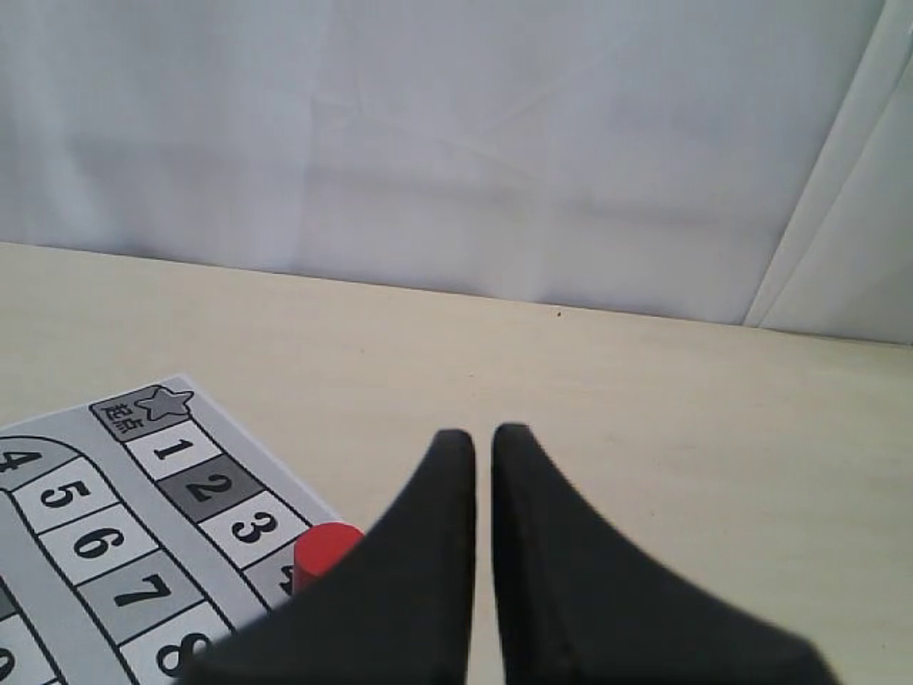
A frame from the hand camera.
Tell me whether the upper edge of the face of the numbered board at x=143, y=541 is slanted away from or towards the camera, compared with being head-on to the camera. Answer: Away
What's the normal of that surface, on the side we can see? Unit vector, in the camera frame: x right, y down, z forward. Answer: x=0.12, y=-0.88, z=-0.47
